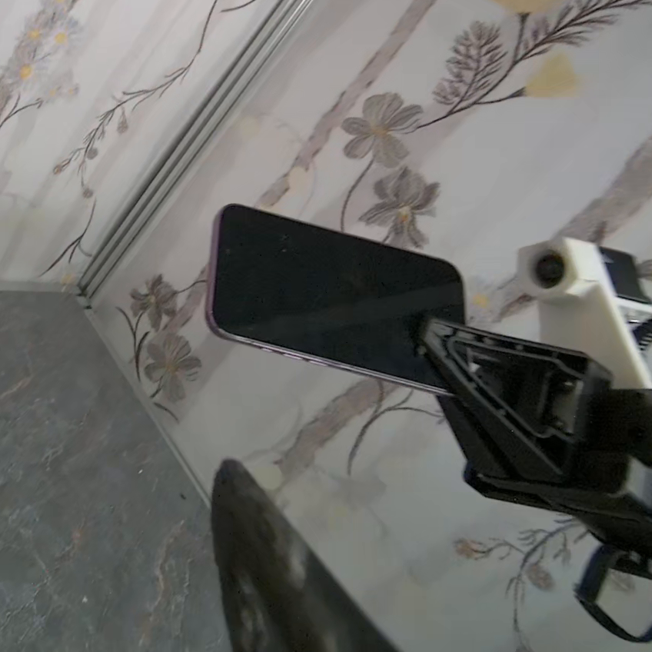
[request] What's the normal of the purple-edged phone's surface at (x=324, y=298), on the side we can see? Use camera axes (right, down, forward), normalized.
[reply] (0.56, -0.15, -0.81)
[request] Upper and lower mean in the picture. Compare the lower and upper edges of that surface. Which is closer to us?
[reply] Lower.
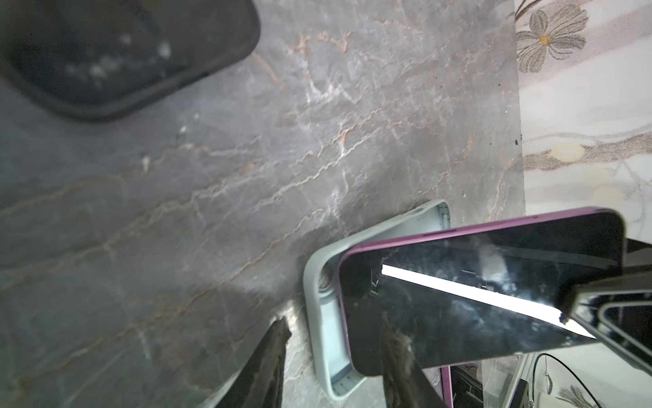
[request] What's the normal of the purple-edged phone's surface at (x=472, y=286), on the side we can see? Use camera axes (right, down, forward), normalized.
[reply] (-0.05, 0.13, -0.99)
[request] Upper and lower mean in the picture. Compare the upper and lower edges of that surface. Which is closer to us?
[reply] Upper.
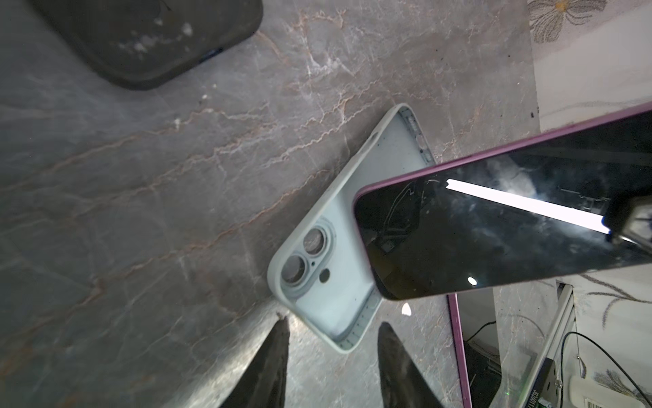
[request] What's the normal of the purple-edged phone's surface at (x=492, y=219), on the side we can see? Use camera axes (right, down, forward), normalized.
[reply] (-0.23, 0.32, -0.92)
